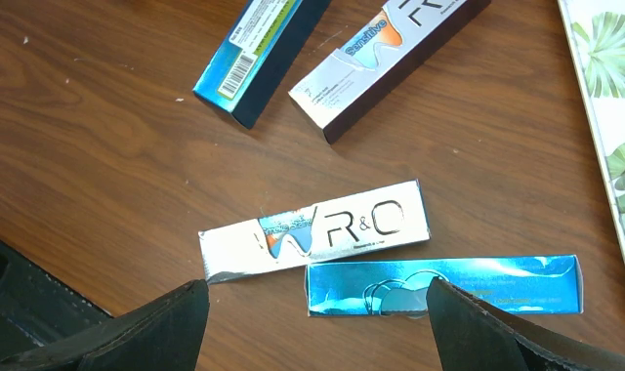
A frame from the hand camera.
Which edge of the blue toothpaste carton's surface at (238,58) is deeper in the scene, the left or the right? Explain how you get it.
Normal (right, down, forward): [-0.26, -0.24, -0.94]
Result: the left edge

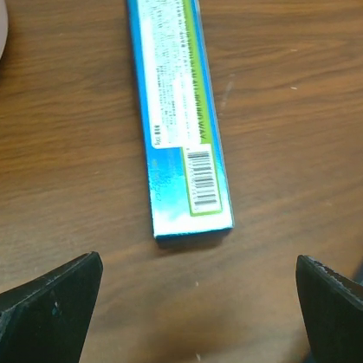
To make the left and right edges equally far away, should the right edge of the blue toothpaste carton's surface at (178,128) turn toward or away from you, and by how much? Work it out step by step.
Normal (right, down, forward): [0.03, -0.32, -0.95]
Result: turn it 1° toward me

